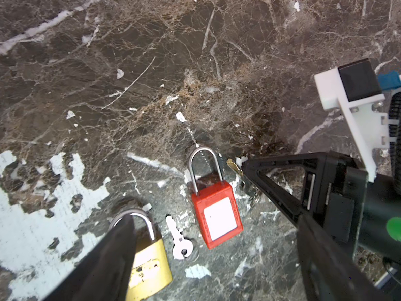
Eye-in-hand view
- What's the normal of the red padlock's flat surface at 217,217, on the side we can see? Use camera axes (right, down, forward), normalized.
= [0.26, 0.16, -0.95]
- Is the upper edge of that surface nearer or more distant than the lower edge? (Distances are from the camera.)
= Nearer.
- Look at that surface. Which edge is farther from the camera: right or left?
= Right.
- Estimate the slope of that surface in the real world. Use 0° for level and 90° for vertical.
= 1°.
